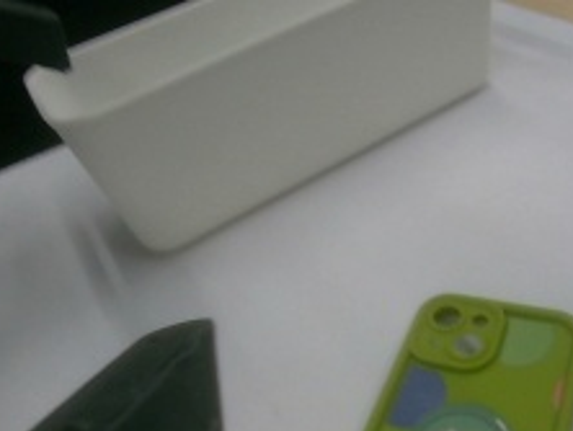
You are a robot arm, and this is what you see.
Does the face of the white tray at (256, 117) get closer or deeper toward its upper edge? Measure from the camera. closer
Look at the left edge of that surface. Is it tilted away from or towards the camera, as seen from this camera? towards
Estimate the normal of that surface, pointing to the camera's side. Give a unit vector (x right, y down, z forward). x=0.41, y=0.48, z=-0.78
